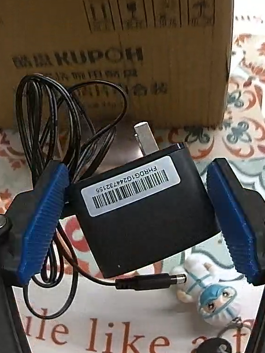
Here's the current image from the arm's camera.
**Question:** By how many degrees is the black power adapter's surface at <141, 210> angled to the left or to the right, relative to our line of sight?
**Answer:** 2 degrees right.

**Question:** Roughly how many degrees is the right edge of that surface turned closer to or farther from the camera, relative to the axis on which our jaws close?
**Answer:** 1 degree farther.

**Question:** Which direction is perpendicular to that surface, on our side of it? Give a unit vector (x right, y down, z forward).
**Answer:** [0.00, -0.25, -0.97]

